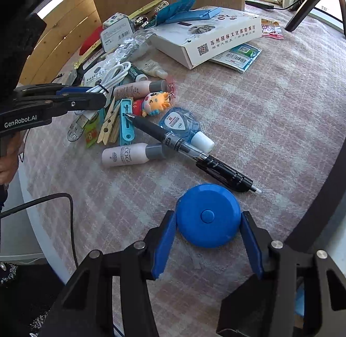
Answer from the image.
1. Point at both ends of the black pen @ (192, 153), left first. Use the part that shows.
(125, 112) and (259, 195)
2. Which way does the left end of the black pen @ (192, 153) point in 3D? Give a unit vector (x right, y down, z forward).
(-0.79, -0.53, 0.32)
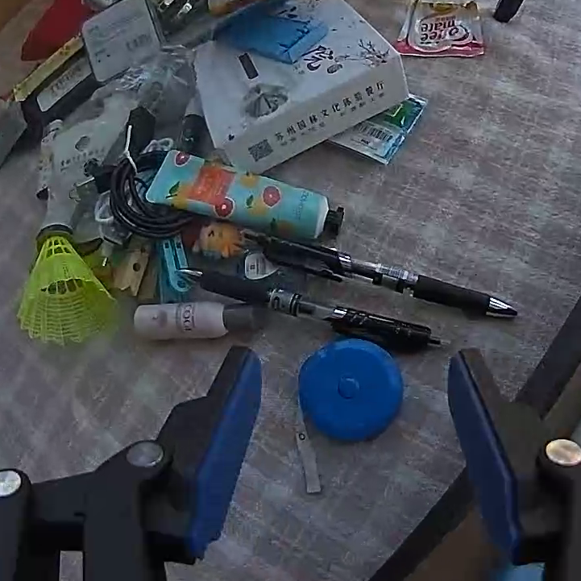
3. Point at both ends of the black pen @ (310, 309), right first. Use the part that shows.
(440, 345) and (181, 269)
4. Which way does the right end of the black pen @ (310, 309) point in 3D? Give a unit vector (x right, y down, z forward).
(0.93, 0.27, -0.26)
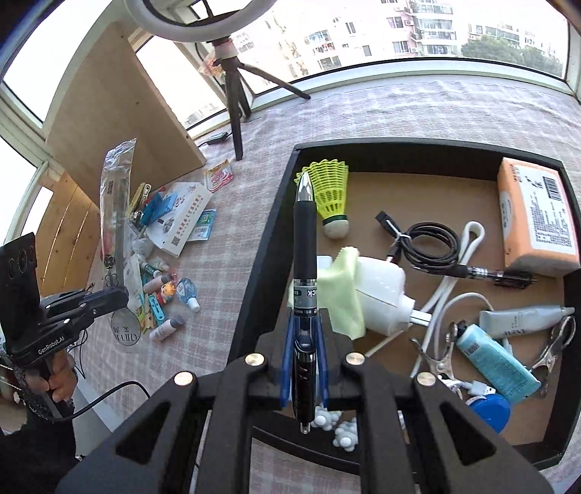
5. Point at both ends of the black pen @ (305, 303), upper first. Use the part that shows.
(305, 172) and (304, 433)
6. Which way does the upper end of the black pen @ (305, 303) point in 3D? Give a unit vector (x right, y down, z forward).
(0.01, -1.00, 0.08)
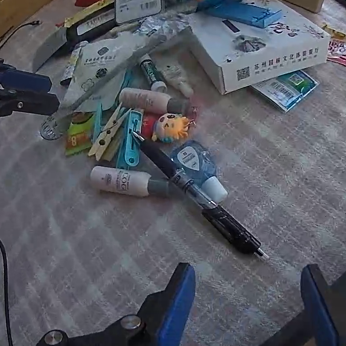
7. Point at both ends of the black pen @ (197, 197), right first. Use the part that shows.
(264, 261) and (132, 130)
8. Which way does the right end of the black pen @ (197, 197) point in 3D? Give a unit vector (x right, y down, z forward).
(0.67, 0.67, -0.33)
